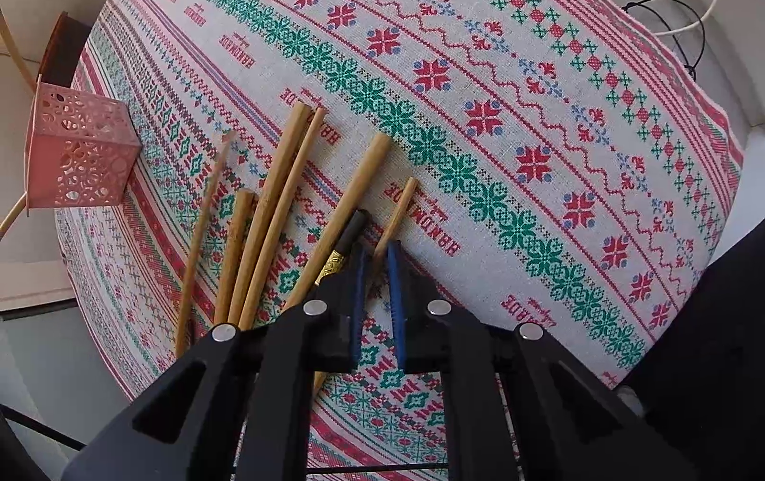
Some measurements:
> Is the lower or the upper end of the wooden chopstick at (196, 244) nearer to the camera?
upper
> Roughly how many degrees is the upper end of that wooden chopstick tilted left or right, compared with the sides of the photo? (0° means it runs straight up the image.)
right by 13 degrees
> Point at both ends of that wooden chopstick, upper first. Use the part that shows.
(230, 133) and (179, 358)
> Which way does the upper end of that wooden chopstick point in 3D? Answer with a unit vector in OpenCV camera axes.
[0.40, -0.88, -0.24]
